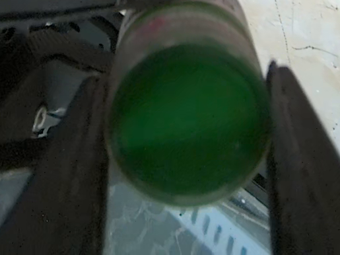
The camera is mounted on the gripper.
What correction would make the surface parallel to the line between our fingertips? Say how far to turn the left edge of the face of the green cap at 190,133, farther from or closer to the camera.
turn it farther from the camera by 2°
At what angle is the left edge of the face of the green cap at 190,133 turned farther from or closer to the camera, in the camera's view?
closer to the camera by 3°
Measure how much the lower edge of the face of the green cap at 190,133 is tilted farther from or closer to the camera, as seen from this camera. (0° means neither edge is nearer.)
farther from the camera by 37°
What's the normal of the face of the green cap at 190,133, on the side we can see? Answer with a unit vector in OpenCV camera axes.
x=0.00, y=0.59, z=-0.81
